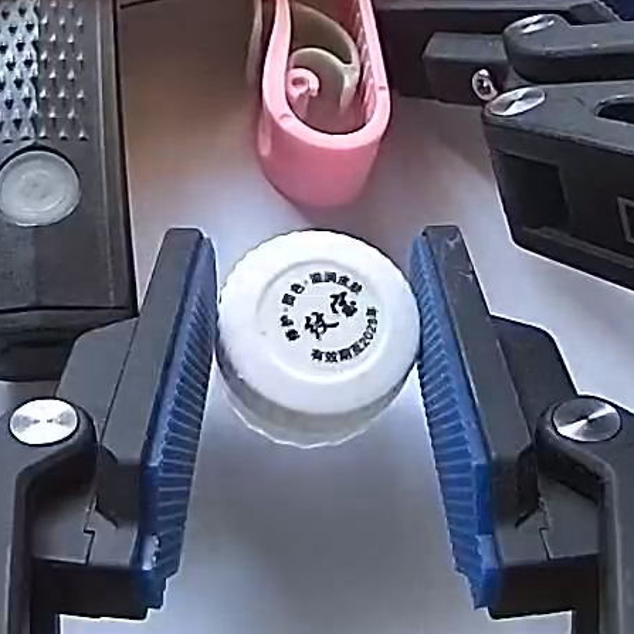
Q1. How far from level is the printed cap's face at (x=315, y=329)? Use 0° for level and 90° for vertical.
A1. 6 deg.

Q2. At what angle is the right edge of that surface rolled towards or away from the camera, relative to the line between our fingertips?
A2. 4 deg away.

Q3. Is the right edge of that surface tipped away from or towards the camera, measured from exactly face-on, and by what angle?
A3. 5 deg away.

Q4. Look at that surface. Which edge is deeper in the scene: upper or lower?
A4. Upper.

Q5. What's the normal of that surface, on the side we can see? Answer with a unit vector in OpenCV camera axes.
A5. x=0.09, y=-0.32, z=-0.94

